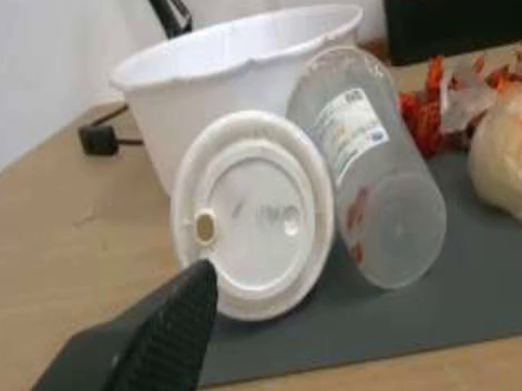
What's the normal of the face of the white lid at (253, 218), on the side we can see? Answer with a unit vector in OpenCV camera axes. x=0.02, y=0.08, z=-1.00
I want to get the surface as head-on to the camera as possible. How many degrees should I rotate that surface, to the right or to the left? 0 degrees
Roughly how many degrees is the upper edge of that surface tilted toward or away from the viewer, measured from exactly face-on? 6 degrees toward the viewer
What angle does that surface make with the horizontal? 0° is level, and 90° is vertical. 75 degrees
